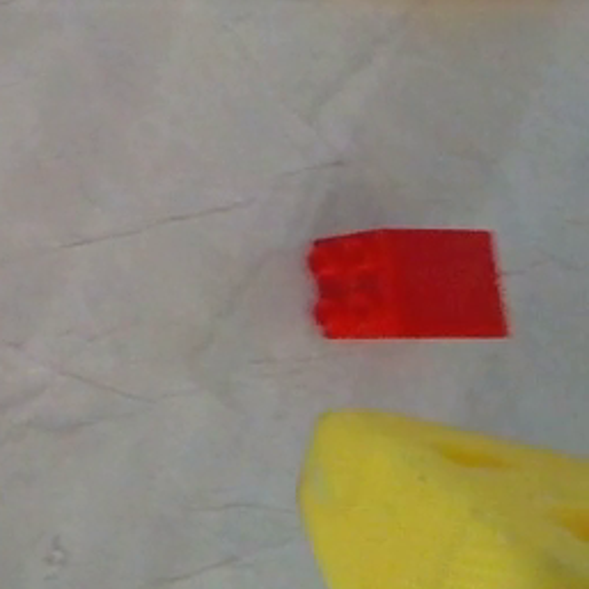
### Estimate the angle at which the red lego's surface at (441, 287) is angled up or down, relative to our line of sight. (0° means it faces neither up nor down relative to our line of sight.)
Up by 1°

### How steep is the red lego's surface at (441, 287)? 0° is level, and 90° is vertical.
5°

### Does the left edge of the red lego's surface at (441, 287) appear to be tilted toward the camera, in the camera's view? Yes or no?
Yes

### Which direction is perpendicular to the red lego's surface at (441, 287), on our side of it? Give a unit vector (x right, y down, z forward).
[0.56, 0.00, -0.83]

